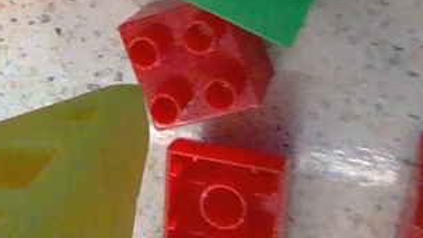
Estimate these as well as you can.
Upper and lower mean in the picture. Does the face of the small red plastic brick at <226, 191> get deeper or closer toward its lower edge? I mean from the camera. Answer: Deeper.
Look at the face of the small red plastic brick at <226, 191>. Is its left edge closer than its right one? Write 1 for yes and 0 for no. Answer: 0
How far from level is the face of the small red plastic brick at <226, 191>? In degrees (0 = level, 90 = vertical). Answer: 8 degrees.
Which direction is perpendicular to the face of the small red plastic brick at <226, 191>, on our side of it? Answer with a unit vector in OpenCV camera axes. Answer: (-0.32, 0.34, -0.89)
